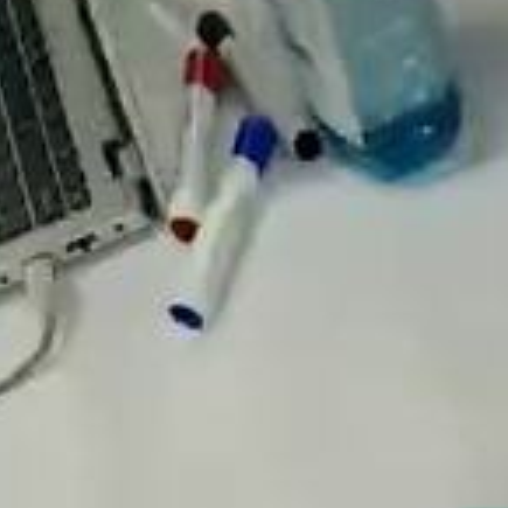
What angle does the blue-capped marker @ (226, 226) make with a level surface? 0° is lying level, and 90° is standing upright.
3 deg.

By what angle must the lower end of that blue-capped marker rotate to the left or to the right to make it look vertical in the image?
Turn it 20 deg to the right.

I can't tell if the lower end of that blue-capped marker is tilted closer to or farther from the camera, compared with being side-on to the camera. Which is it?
Closer to the camera.

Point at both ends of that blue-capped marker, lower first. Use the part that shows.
(189, 328) and (265, 118)

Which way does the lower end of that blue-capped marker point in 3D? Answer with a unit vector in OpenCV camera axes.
(-0.33, 0.76, -0.56)

